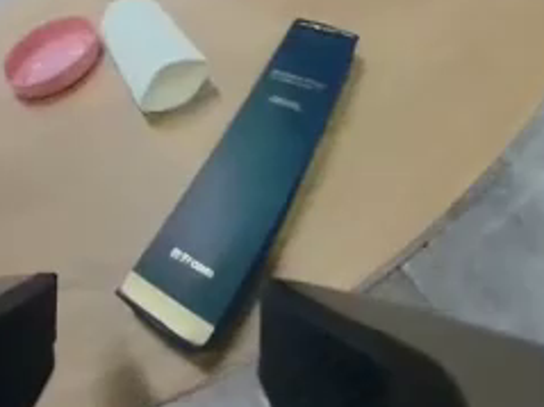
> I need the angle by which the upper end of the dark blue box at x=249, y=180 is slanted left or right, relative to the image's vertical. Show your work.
Ends: upper x=323, y=21; lower x=163, y=334
Result: Right by 27°
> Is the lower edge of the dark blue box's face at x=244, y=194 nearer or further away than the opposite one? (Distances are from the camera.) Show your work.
Normal (right, down, forward): (0.03, -0.40, -0.92)
Result: Nearer
